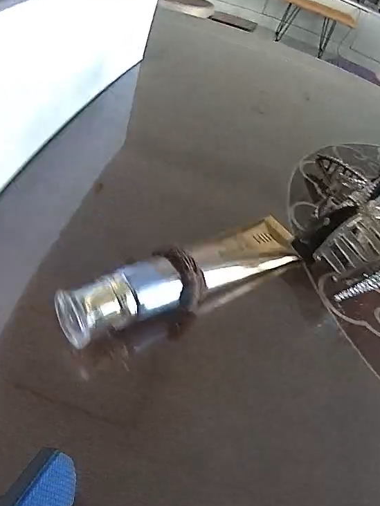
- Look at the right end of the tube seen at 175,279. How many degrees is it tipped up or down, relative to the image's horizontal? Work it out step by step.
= Ends: right 293,238; left 60,323
Result: 20 deg up
